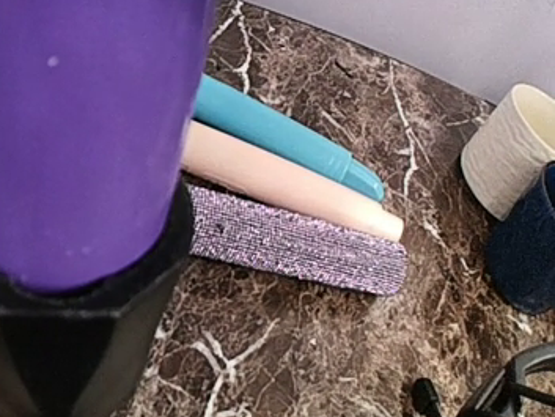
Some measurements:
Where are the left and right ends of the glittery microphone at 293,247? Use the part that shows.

181,218 and 404,276

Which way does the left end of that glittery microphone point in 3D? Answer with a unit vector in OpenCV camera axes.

[-0.92, -0.24, -0.30]

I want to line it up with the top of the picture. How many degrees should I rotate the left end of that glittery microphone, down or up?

turn it 15° down

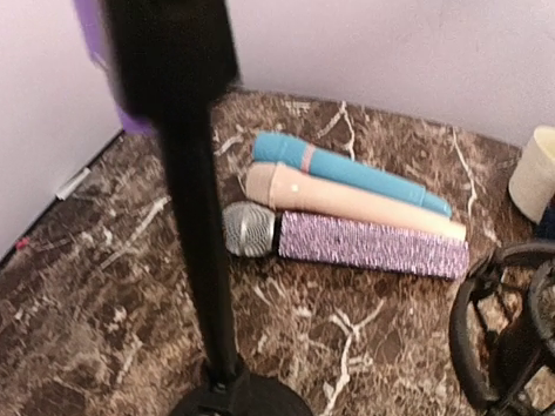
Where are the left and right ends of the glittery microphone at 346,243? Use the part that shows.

222,227 and 468,263

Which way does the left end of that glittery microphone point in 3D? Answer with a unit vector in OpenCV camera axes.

[-0.99, -0.11, 0.01]

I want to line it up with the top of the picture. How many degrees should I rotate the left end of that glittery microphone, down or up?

turn it 8° down

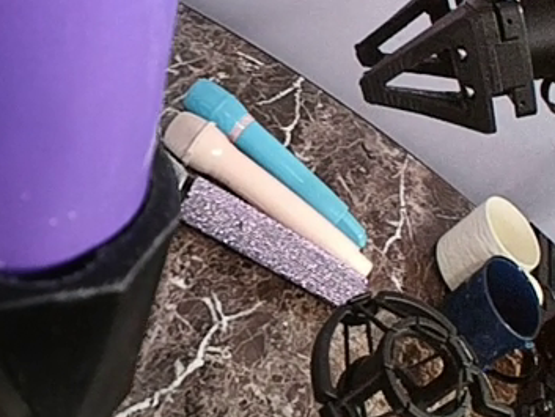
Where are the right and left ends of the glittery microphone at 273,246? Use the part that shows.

362,297 and 183,197

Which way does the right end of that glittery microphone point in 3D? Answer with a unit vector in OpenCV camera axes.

[0.86, 0.47, 0.22]

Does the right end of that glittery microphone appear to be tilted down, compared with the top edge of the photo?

yes

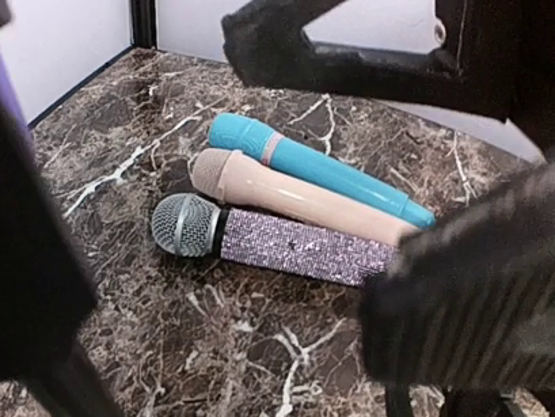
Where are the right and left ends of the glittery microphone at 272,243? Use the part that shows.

391,271 and 152,218

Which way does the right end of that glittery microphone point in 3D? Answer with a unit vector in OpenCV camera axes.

[0.98, 0.21, 0.05]

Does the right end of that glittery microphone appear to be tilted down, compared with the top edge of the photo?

yes

